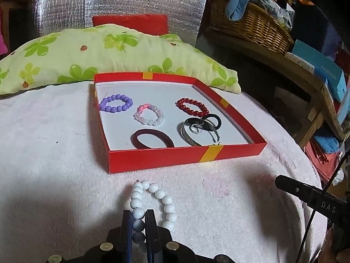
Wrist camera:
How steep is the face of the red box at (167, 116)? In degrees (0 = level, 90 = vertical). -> 0 degrees.
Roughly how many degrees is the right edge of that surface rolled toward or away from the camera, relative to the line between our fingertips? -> Away by 5 degrees.
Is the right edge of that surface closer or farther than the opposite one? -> Farther.
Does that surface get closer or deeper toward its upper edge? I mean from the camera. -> Deeper.
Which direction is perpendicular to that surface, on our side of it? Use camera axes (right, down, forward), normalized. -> [0.27, -0.79, -0.55]
